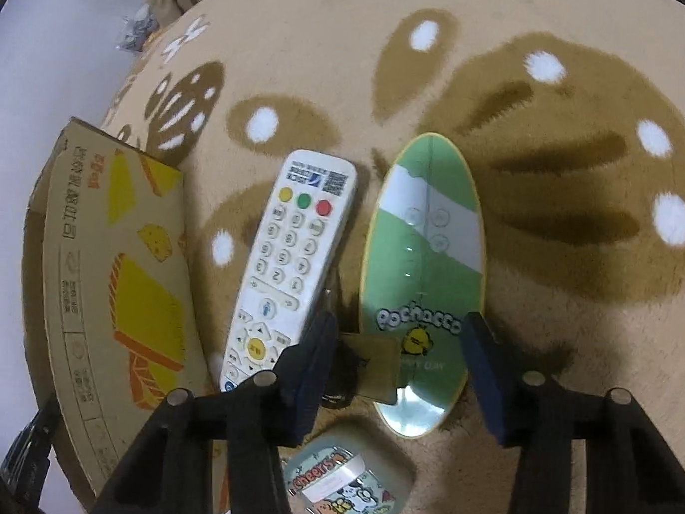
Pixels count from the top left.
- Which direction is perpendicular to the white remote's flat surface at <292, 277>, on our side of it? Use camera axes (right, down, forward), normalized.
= (-0.36, -0.06, -0.93)
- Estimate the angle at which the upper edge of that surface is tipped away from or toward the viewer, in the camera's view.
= 0°
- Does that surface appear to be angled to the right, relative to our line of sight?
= No
